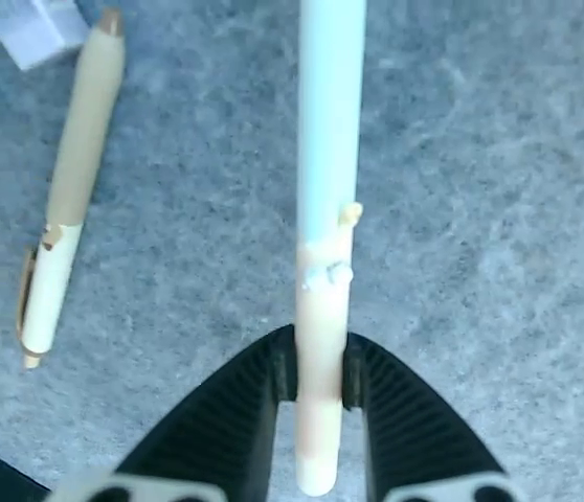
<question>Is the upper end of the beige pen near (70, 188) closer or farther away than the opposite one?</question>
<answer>closer</answer>
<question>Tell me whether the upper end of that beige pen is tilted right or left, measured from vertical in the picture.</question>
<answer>right</answer>
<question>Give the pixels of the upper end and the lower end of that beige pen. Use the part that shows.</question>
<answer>(116, 11) and (26, 367)</answer>
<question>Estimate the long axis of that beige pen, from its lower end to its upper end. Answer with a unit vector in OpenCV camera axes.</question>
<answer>[0.42, -0.73, -0.54]</answer>
